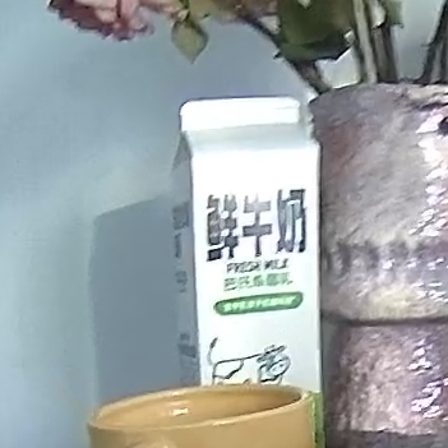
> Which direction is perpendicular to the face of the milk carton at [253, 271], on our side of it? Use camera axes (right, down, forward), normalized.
x=0.22, y=-0.06, z=-0.97
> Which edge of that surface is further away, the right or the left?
right
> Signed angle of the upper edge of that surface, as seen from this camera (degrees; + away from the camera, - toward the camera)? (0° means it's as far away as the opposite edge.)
0
